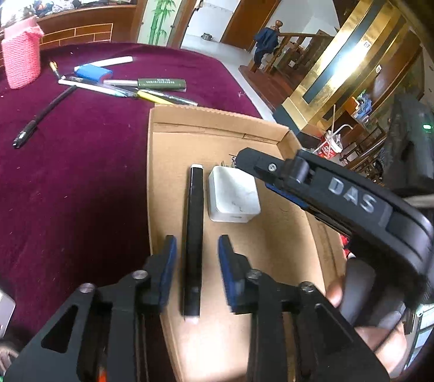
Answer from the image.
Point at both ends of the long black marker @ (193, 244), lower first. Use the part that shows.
(190, 322) and (197, 164)
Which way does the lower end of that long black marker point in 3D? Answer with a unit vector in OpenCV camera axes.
[0.02, 0.87, -0.50]
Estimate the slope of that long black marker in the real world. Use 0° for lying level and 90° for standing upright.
0 deg
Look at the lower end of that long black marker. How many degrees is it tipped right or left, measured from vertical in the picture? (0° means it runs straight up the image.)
2 deg left
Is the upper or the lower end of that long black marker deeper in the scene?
The upper end
